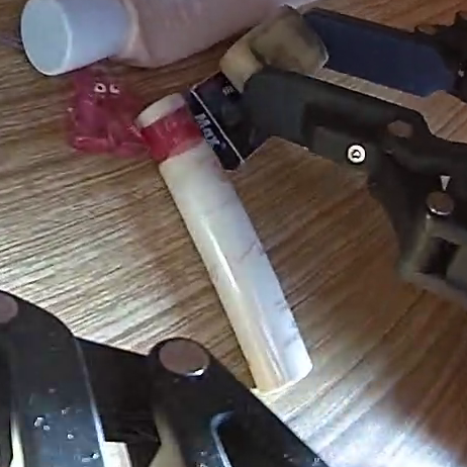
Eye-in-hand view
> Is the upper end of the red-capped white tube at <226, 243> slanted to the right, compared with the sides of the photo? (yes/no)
no
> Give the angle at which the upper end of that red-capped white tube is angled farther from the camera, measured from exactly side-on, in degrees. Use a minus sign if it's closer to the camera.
-1
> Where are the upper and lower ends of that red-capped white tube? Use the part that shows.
<154, 102> and <286, 387>
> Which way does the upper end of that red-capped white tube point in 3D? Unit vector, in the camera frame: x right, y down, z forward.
(-0.47, -0.88, -0.01)
